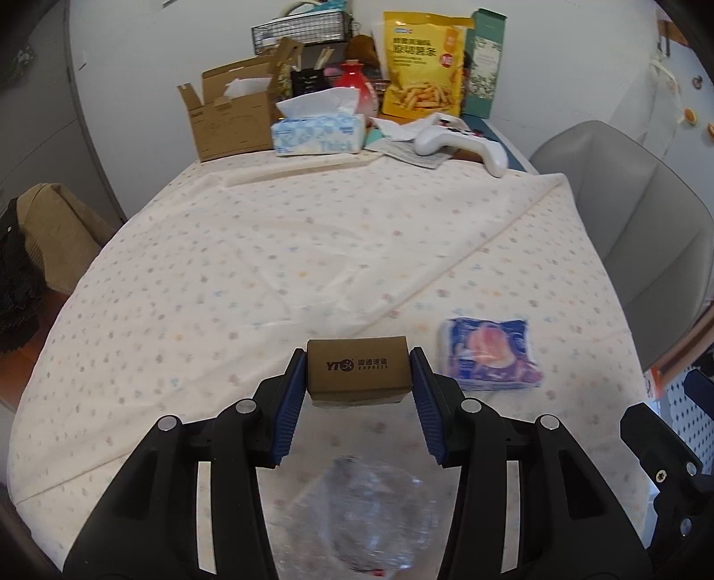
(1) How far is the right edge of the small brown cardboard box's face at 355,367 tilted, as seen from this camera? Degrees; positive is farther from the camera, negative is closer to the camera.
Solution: 1
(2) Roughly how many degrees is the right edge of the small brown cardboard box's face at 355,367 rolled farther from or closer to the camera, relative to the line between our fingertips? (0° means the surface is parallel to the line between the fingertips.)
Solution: 0 deg.
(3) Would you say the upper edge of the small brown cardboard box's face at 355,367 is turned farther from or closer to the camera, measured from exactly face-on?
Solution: Farther from the camera.
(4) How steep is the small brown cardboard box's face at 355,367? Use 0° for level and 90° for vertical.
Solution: 12 deg.
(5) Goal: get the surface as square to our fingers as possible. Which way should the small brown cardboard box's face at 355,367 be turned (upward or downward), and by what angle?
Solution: Turn it 43 deg downward.
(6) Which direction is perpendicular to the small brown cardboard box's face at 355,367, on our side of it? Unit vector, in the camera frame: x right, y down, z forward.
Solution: x=0.02, y=-0.45, z=-0.89
